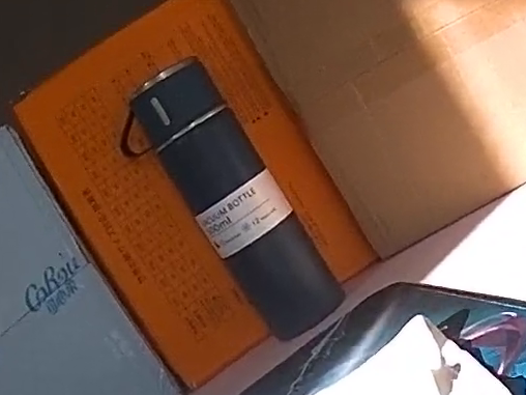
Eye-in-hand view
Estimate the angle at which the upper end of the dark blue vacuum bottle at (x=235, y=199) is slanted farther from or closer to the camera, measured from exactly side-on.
3 degrees closer
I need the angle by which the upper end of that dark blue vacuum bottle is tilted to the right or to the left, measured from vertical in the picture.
32 degrees left
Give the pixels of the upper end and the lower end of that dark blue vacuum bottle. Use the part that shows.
(x=157, y=73) and (x=317, y=324)
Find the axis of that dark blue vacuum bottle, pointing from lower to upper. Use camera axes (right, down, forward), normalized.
(-0.55, -0.83, -0.07)
